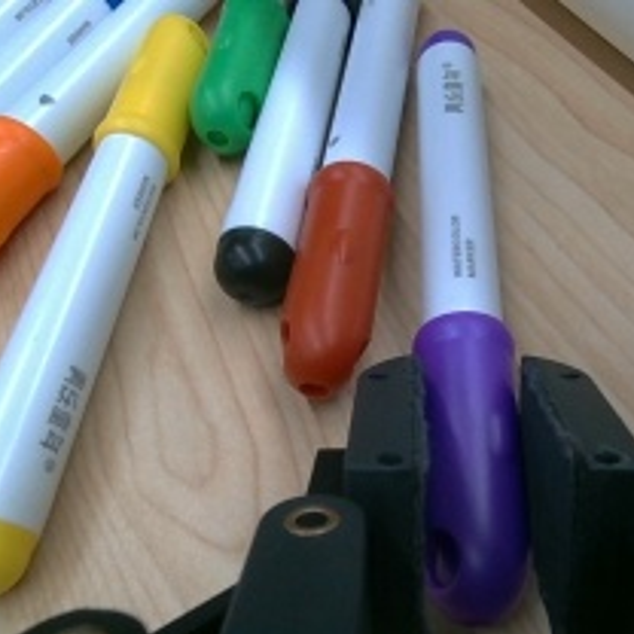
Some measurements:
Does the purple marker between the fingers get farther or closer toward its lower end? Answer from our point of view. closer
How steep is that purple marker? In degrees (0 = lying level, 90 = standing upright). 2°
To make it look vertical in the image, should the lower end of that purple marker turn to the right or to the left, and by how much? turn it 4° left
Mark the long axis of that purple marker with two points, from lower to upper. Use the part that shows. x=484, y=623 and x=444, y=31
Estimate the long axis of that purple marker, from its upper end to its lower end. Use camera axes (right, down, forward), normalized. [-0.06, 0.82, -0.57]
